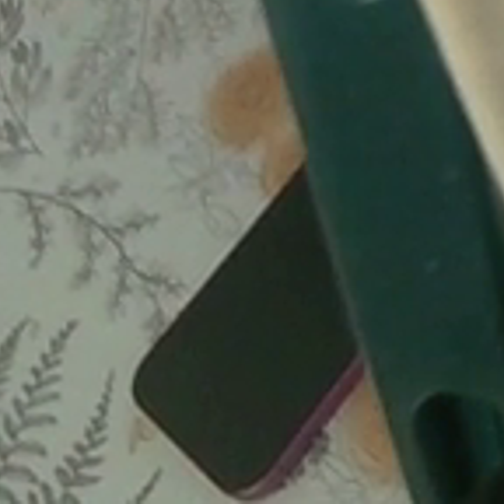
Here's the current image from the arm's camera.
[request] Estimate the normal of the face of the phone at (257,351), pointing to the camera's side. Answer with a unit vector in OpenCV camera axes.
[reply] x=-0.52, y=-0.41, z=-0.75
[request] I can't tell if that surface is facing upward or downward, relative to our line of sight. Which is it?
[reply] up
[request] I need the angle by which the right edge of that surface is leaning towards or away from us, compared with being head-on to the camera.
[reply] 34 deg towards
